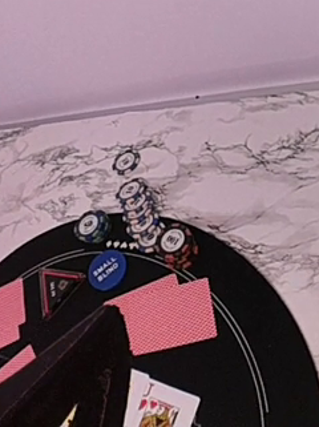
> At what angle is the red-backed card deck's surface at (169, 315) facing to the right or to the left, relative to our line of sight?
28° left.
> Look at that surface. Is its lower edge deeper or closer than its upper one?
Closer.
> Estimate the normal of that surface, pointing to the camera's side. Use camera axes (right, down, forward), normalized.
[-0.44, -0.54, -0.72]
